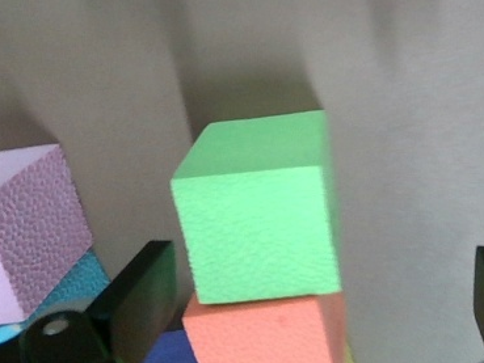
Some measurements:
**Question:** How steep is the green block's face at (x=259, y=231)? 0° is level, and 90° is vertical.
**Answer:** 1°

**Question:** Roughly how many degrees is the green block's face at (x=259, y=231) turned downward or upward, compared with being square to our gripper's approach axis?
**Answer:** 13° downward

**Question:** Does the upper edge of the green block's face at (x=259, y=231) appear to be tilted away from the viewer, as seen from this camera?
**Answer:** no

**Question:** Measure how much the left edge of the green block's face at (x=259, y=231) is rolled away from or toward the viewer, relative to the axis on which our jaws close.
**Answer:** 0°

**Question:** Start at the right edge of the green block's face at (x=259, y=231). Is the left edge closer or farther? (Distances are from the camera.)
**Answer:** farther

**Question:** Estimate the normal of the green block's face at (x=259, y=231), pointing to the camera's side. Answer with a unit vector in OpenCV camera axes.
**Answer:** [-0.20, 0.49, -0.85]

